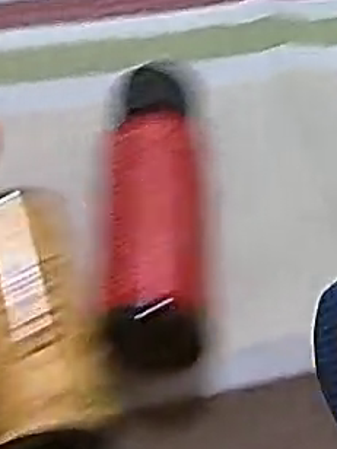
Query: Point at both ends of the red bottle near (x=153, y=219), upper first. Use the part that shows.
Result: (x=159, y=66) and (x=145, y=372)
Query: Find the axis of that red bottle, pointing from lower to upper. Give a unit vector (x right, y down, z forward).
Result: [0.02, -0.80, 0.60]
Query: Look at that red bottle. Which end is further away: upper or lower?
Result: The upper end
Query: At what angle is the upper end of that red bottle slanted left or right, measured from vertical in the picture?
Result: 3° right
